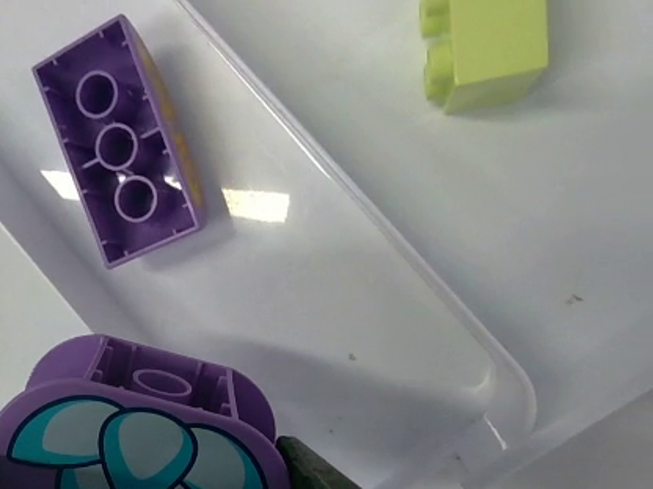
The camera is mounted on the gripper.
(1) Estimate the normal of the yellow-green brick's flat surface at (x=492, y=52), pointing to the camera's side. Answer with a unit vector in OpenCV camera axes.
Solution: (-0.16, 0.02, -0.99)
